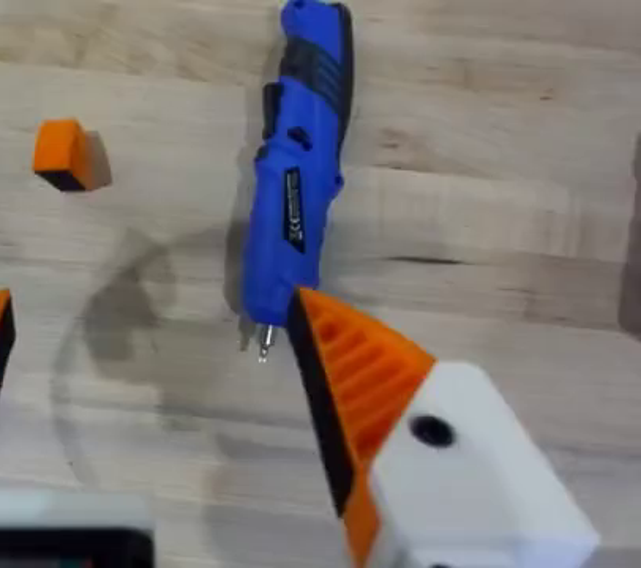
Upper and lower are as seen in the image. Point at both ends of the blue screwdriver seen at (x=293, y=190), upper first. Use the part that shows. (x=328, y=1) and (x=261, y=360)
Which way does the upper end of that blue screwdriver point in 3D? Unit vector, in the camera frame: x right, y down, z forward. (0.17, -0.98, 0.07)
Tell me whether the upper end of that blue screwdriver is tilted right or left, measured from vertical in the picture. Right
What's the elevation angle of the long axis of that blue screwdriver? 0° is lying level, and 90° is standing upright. 3 degrees
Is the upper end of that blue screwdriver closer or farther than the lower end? Farther
